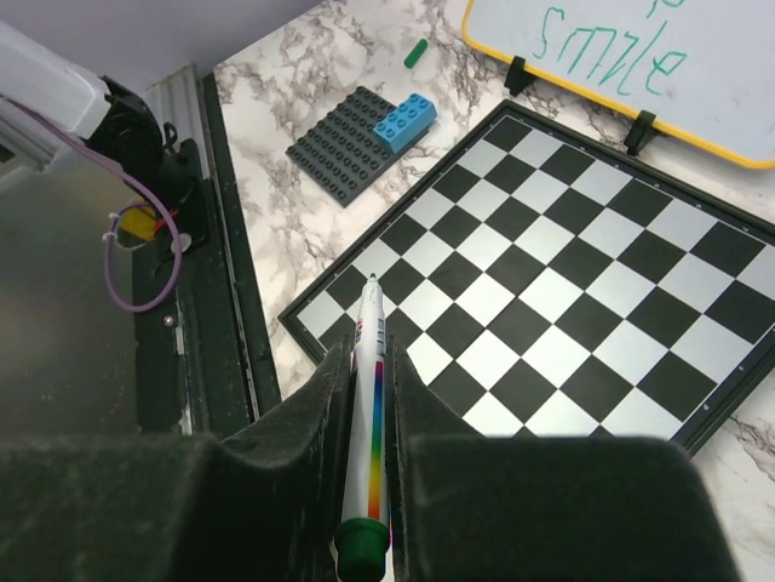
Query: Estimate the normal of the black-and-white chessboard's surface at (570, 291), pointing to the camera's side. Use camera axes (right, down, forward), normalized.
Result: x=-0.34, y=-0.44, z=-0.83
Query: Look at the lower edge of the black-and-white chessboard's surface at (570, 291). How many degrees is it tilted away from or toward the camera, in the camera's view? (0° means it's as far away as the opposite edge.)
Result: 26° toward the camera
